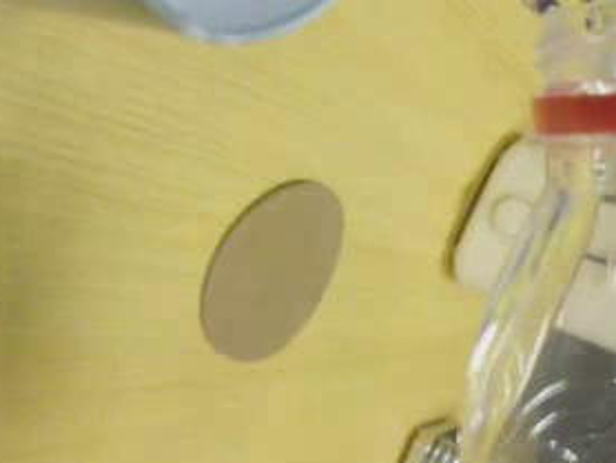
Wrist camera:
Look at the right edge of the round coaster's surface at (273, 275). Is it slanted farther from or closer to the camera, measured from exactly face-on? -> Farther.
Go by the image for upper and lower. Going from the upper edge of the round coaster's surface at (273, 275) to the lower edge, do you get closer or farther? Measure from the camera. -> Farther.
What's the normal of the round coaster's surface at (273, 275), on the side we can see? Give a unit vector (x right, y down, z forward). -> (0.76, 0.33, -0.56)
